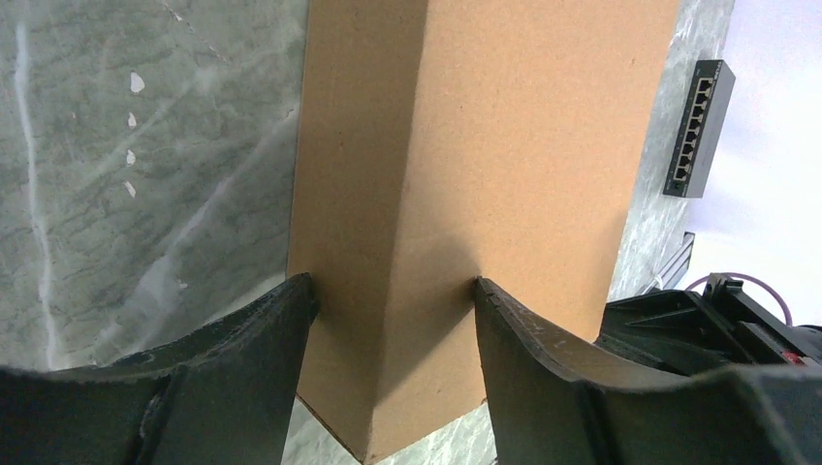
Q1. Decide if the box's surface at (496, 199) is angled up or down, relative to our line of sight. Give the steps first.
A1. Normal (right, down, forward): x=0.65, y=0.25, z=-0.71
Result: down

